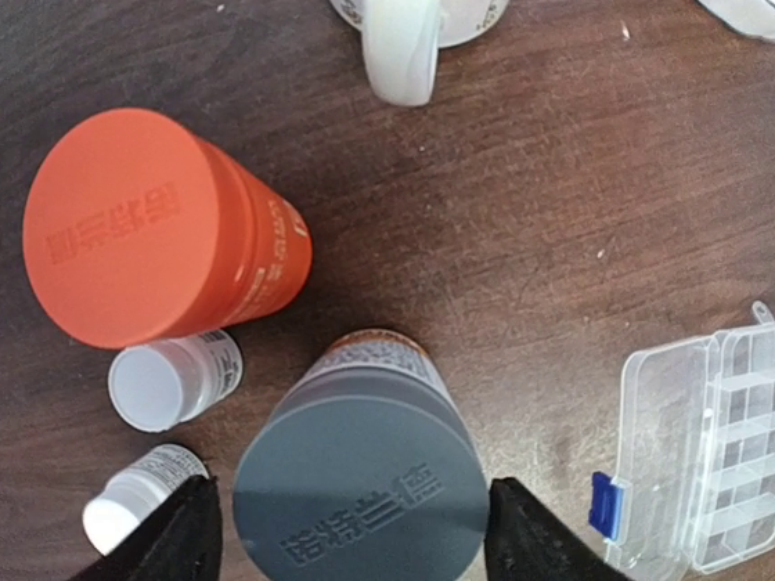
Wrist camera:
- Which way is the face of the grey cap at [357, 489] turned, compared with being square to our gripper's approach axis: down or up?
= Up
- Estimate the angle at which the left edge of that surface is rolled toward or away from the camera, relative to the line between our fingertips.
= 5° away
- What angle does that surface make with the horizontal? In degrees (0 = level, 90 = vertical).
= 0°
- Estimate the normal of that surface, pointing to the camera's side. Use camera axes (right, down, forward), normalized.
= (-0.01, 0.03, -1.00)
